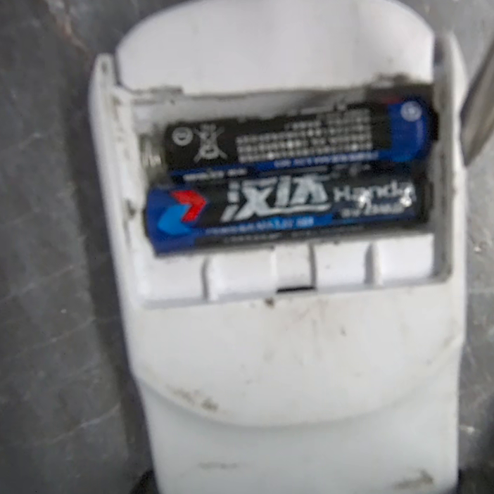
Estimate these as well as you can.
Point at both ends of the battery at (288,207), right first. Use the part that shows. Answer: (428,192) and (145,223)
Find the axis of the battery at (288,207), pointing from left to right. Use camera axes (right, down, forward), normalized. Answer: (0.99, -0.11, -0.08)
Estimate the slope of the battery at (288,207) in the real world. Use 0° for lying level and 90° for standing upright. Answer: 1 degree
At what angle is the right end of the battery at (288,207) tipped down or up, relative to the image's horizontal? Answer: 6 degrees up
